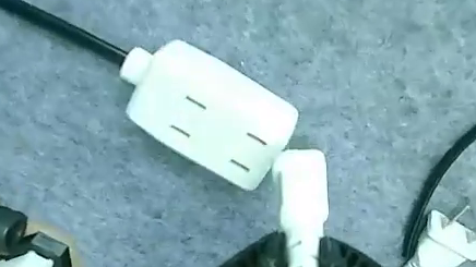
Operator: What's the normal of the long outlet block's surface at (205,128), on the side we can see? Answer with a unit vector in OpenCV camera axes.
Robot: [-0.24, 0.38, -0.89]
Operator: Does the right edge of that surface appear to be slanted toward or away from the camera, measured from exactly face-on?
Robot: Toward.
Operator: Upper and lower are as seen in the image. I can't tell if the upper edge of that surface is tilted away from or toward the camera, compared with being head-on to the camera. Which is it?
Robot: Toward.
